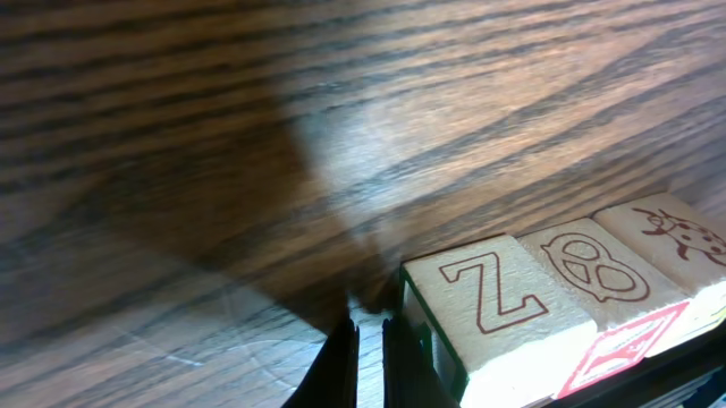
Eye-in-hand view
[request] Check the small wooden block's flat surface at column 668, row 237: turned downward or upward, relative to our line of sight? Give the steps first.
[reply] Normal (right, down, forward): (-0.04, -0.78, -0.63)
Result: upward
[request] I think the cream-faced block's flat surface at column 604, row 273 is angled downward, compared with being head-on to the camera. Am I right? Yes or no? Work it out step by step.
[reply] Normal (right, down, forward): (-0.01, -0.78, -0.63)
Result: no
